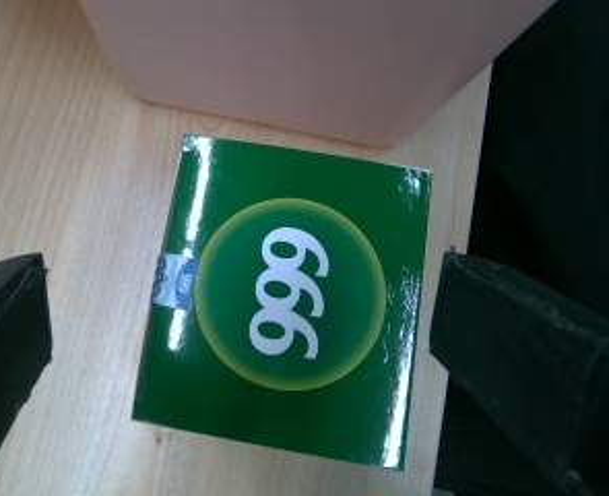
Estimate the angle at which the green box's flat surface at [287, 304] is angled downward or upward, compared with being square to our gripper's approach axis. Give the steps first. Normal (right, down, forward): (0.20, -0.17, -0.96)
Fingers: (-0.23, -0.30, 0.93)
Result: Up by 28 degrees.
